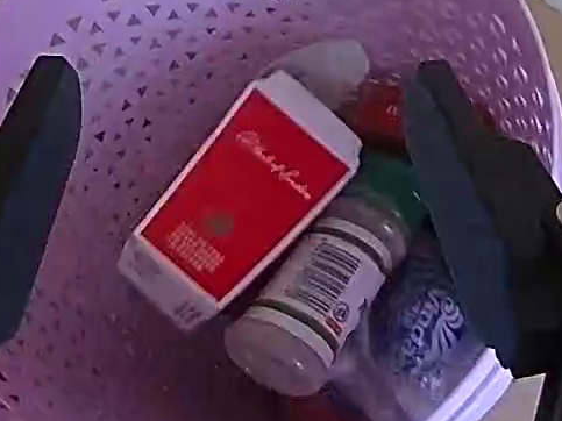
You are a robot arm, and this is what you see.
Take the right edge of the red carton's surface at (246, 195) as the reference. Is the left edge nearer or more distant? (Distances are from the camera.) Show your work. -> Normal (right, down, forward): x=0.27, y=-0.09, z=-0.96
Result: nearer
